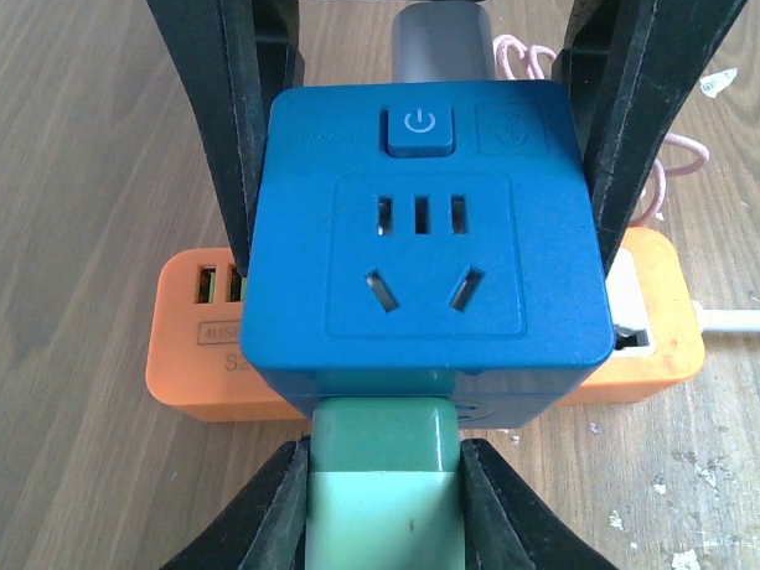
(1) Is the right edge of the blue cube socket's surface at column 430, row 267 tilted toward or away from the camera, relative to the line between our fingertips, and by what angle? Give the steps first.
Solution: Normal (right, down, forward): [-0.05, -0.43, -0.90]
Line between the fingertips: [1.00, -0.02, -0.02]
Result: toward by 2°
